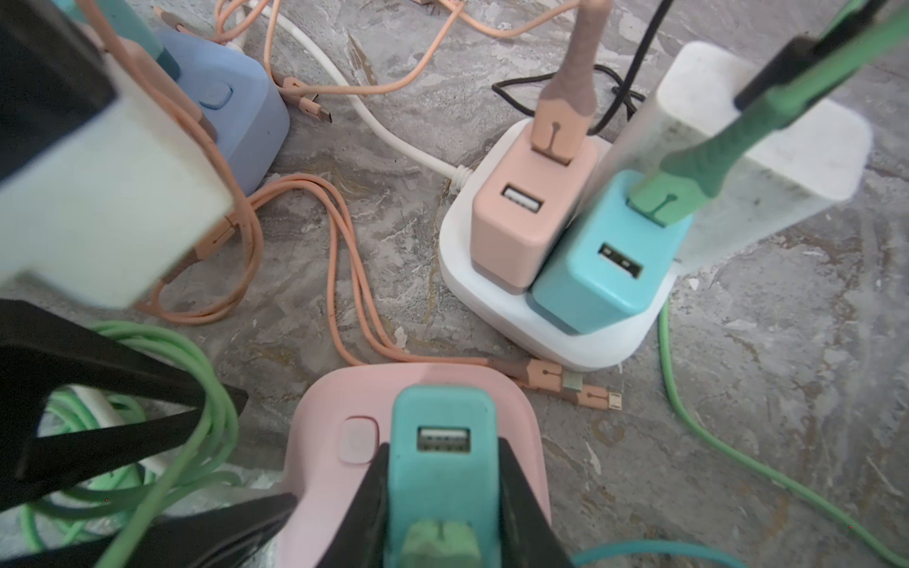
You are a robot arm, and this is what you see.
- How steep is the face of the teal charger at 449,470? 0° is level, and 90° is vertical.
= 1 degree.
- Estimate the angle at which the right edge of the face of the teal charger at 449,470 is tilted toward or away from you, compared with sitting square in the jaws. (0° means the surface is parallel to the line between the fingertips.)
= Toward by 3 degrees.
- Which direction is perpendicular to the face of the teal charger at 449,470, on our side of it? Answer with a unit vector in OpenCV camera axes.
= (0.02, -0.27, -0.96)
